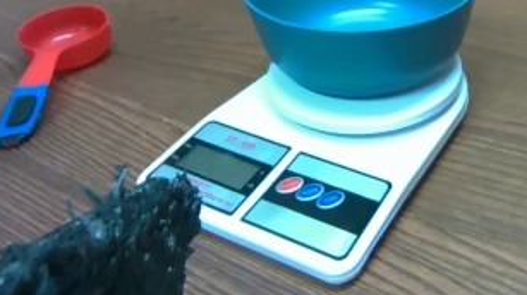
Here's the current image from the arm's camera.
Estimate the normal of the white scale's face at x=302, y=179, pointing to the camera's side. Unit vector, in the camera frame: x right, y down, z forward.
x=-0.20, y=-0.71, z=-0.68
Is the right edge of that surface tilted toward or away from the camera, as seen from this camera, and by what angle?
13 deg toward the camera
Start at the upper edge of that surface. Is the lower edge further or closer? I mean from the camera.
closer
